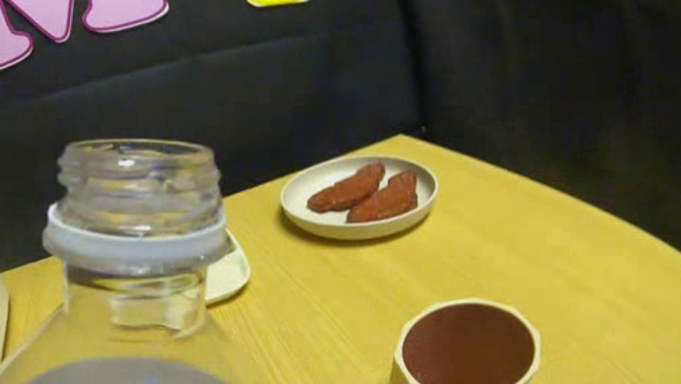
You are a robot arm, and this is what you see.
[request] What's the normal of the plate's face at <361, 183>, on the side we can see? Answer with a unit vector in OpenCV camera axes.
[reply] (-0.10, -0.87, -0.49)
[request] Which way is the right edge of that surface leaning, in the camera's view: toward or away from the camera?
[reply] Toward.
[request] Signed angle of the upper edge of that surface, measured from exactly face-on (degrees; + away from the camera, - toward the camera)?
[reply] 62
